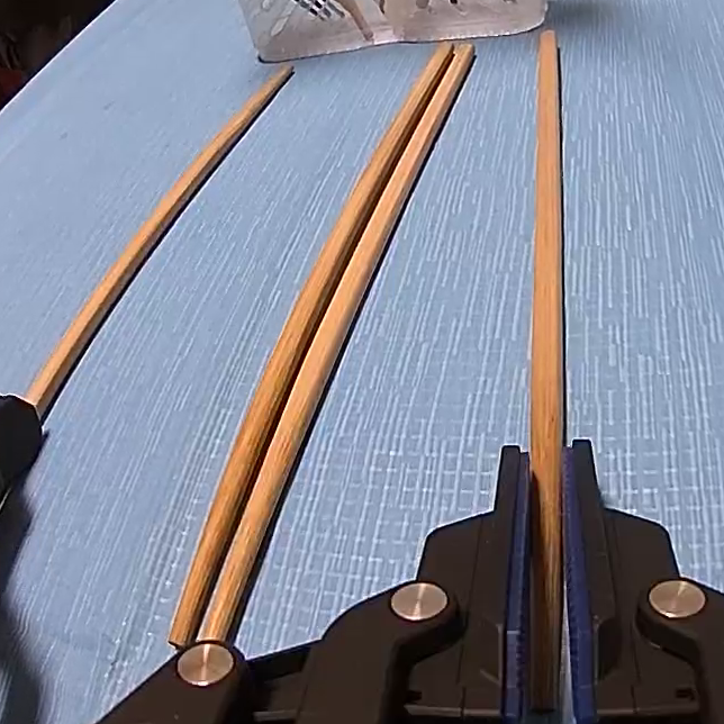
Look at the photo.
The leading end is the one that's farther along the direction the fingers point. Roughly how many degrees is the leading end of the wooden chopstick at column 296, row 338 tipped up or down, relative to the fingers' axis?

up by 31°

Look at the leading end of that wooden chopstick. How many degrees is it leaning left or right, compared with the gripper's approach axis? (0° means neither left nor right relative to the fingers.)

right by 8°

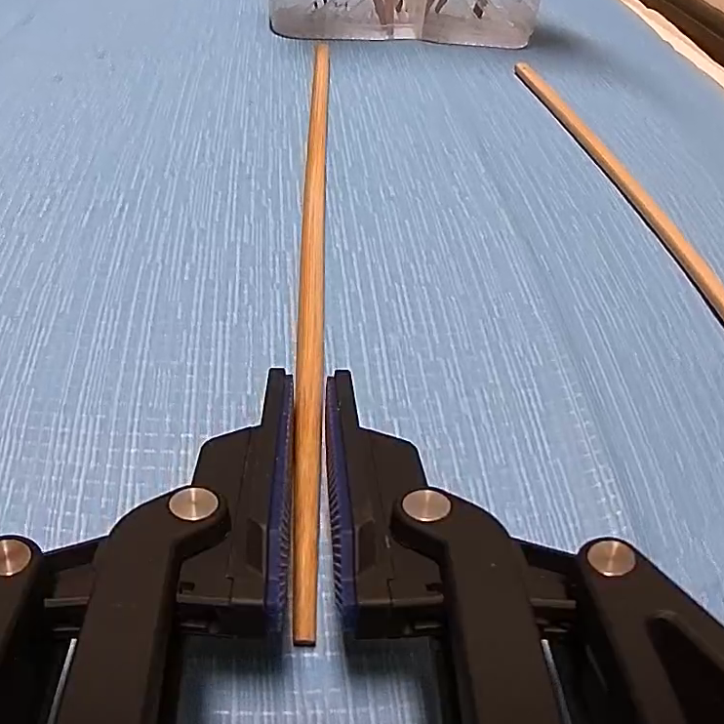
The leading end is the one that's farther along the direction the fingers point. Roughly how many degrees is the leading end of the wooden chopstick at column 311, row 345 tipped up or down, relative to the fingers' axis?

up by 25°

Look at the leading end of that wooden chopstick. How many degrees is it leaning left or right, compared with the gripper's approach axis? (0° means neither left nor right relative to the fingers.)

right by 2°

